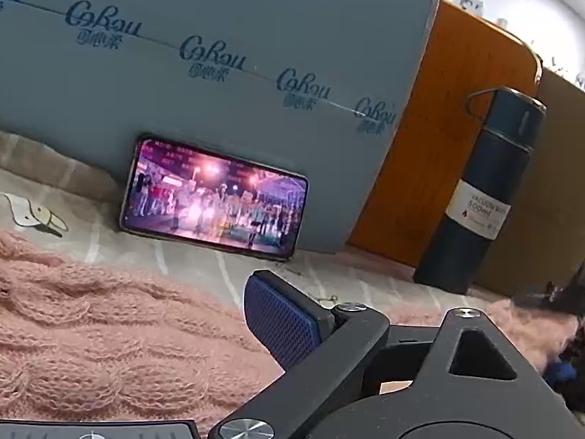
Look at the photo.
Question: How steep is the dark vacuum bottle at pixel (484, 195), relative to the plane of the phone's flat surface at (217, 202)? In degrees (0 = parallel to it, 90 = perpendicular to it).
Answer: 25°

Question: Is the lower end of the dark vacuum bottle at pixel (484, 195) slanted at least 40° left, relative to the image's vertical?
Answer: No

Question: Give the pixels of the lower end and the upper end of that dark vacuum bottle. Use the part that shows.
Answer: (435, 293) and (523, 92)

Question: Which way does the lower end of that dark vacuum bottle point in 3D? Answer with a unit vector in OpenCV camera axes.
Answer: (-0.39, 0.88, 0.28)

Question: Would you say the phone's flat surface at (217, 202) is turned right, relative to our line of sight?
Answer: Yes

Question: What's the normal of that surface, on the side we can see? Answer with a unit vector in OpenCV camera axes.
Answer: (0.60, 0.04, -0.80)

